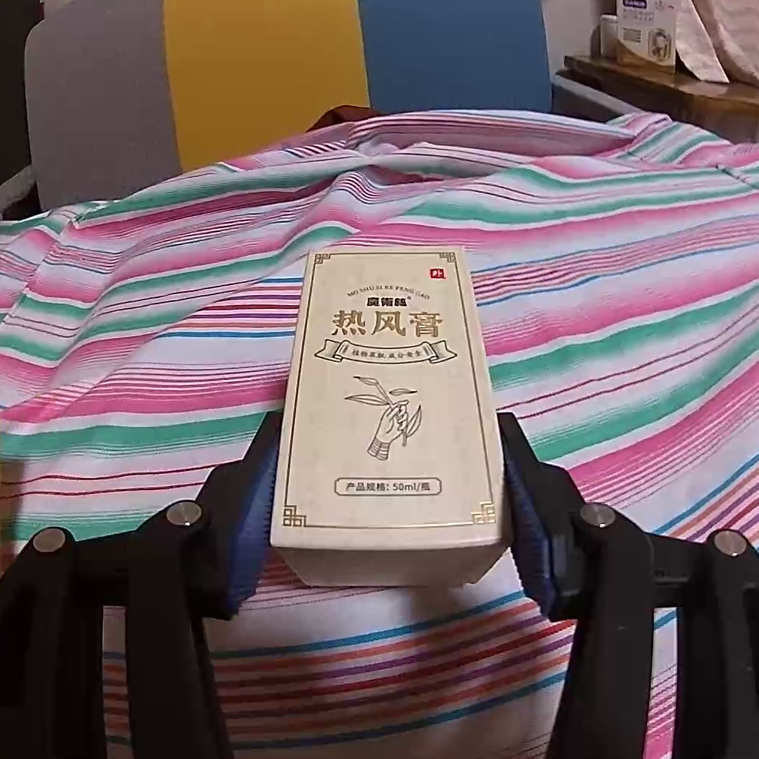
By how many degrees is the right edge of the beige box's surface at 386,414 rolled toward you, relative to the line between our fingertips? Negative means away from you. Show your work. Normal (right, down, forward): (-0.02, -0.57, -0.82)
Line between the fingertips: (1.00, 0.00, -0.01)
Result: 1
